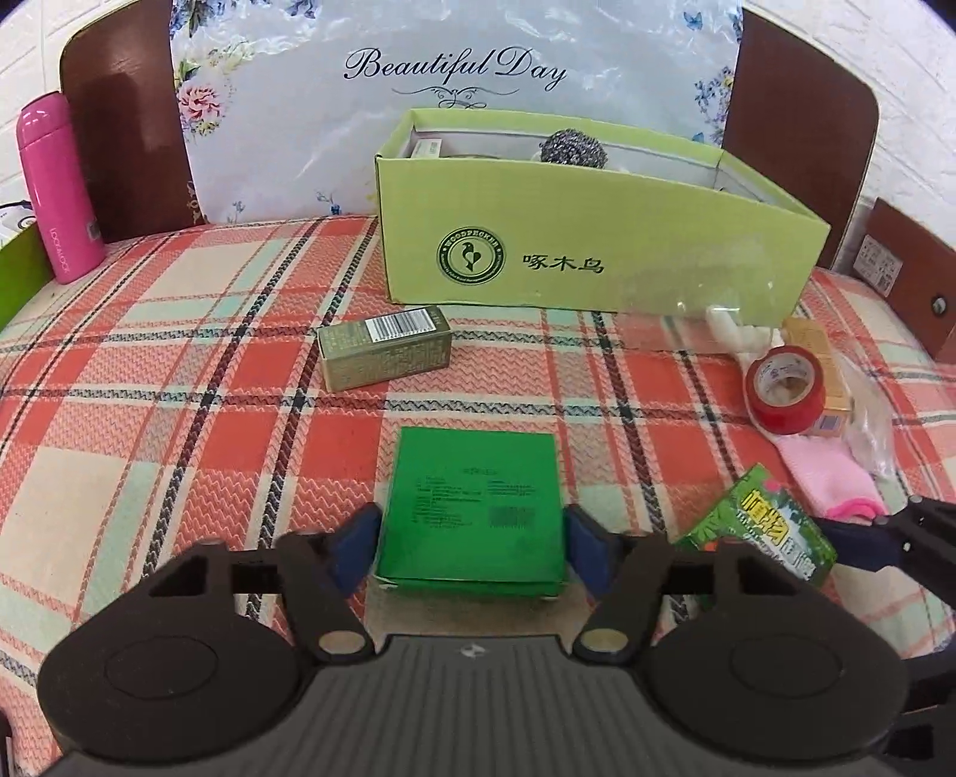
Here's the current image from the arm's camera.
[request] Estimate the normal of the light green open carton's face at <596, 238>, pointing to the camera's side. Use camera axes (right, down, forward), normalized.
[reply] (0.03, 0.73, -0.69)
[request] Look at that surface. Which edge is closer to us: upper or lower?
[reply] Upper.
